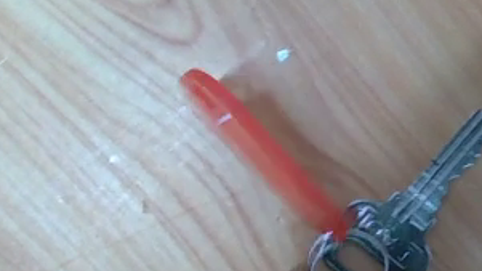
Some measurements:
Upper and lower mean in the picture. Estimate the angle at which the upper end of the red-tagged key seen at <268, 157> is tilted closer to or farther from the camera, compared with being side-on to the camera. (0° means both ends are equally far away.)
5° farther.

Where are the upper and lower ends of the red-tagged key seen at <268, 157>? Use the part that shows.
<187, 71> and <344, 239>

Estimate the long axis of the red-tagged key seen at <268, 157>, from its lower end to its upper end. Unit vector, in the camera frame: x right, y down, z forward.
[-0.67, -0.73, 0.13]

